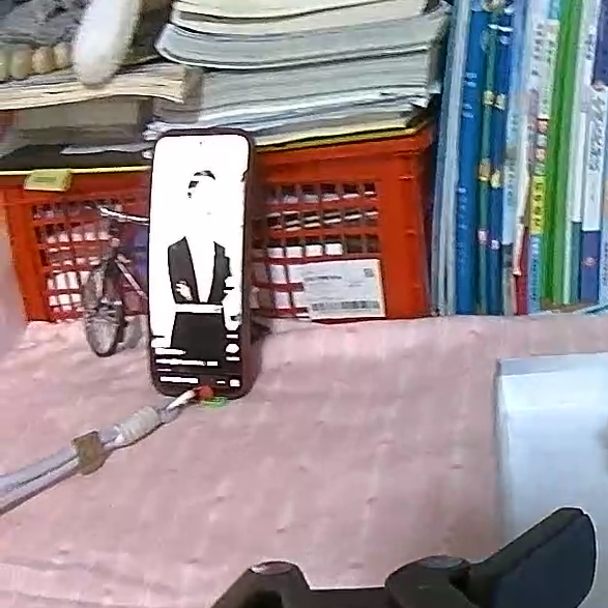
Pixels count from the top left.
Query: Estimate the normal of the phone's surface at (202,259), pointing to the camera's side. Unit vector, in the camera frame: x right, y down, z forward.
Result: (-0.32, 0.10, -0.94)
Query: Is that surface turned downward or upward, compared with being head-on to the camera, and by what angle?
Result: 3 degrees down.
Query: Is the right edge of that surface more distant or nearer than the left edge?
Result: Nearer.
